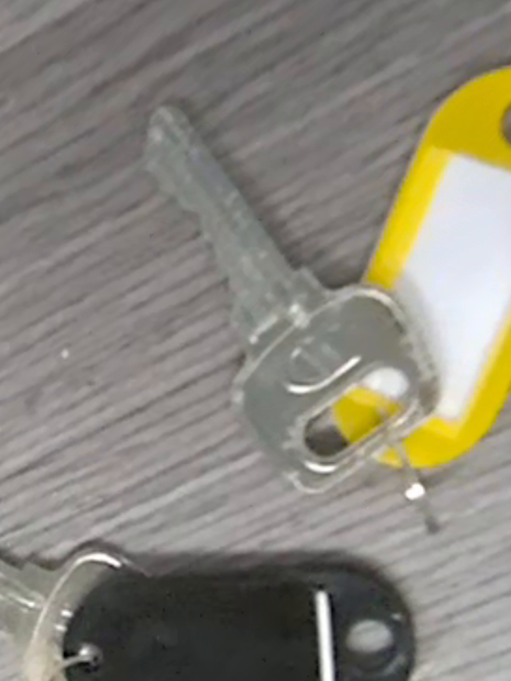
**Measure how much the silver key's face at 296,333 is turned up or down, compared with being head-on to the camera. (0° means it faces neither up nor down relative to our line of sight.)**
4° down.

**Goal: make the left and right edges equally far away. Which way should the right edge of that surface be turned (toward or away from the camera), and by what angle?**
Turn it 4° away from the camera.

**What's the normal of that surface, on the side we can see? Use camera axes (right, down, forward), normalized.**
(-0.10, 0.08, -0.99)

